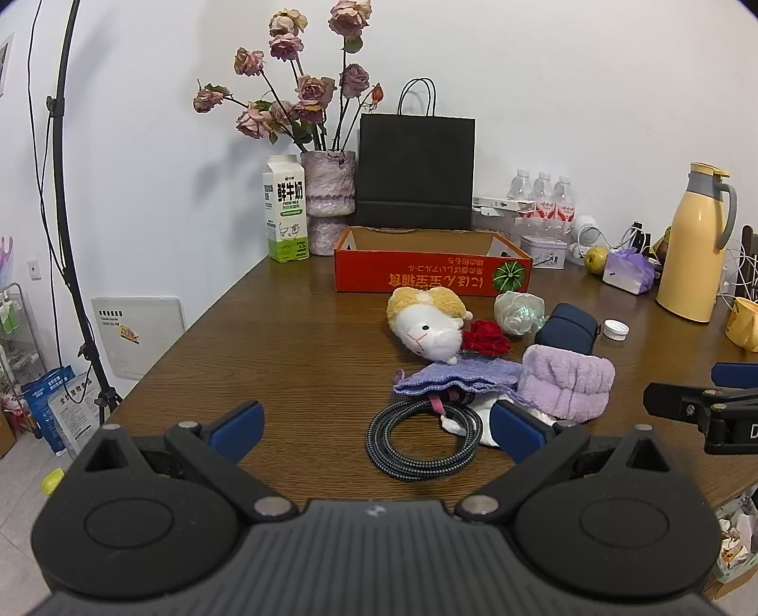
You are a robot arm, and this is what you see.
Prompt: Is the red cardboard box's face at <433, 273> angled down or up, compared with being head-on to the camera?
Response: Down.

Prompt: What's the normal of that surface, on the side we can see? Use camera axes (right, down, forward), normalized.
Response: [-0.01, 0.43, -0.90]

